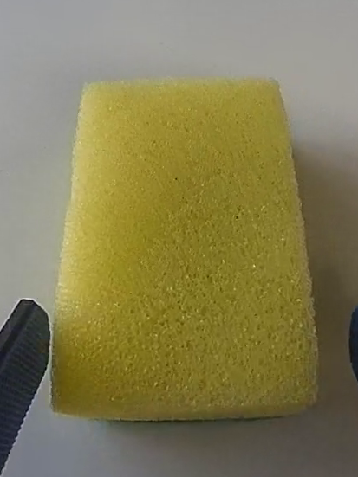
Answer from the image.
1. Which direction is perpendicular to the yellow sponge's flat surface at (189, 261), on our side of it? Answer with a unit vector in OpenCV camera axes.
(-0.02, -0.43, -0.90)
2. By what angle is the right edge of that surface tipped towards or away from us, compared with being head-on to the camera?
0 degrees
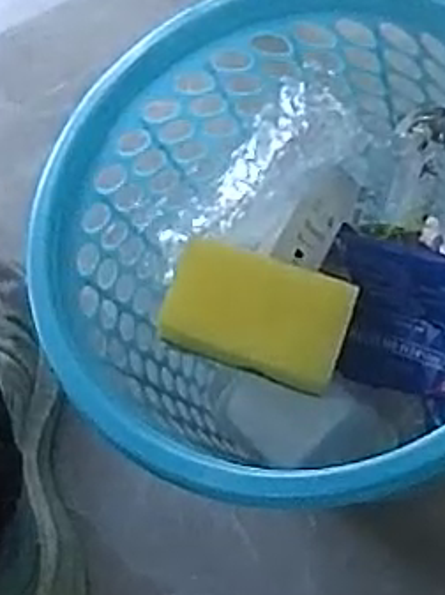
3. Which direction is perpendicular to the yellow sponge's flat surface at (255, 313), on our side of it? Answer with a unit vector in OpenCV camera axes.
(-0.05, -0.29, -0.96)
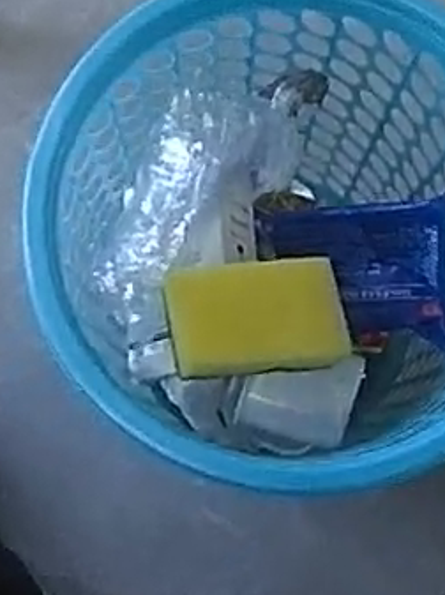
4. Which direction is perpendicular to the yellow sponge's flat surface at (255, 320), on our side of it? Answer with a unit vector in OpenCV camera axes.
(0.25, -0.26, -0.93)
